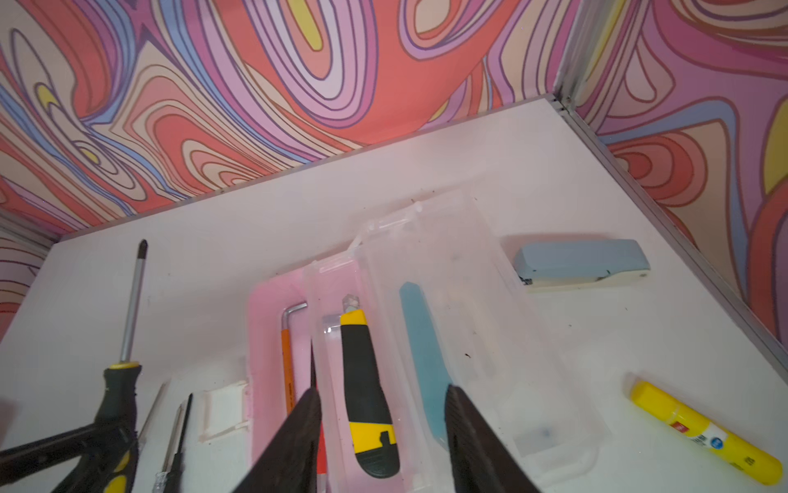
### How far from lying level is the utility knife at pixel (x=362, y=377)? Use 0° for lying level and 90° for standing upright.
2°

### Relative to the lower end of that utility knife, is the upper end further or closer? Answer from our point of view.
Further

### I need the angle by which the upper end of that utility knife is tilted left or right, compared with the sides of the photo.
10° left

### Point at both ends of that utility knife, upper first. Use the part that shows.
(x=348, y=295) and (x=380, y=480)

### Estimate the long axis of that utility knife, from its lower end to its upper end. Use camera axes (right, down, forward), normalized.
(-0.26, -0.78, 0.57)

